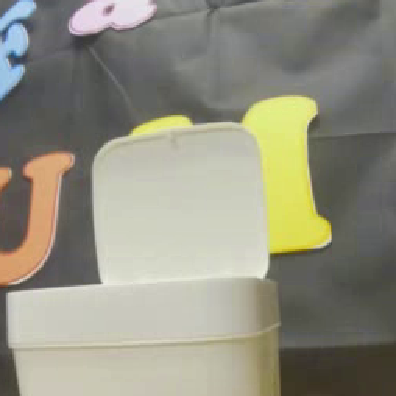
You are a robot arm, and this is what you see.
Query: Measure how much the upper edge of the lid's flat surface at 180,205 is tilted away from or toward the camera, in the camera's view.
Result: 7° away from the camera
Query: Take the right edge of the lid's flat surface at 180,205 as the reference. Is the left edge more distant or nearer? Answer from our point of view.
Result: more distant
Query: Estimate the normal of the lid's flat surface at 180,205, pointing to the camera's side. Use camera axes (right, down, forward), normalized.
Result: [-0.25, -0.13, -0.96]
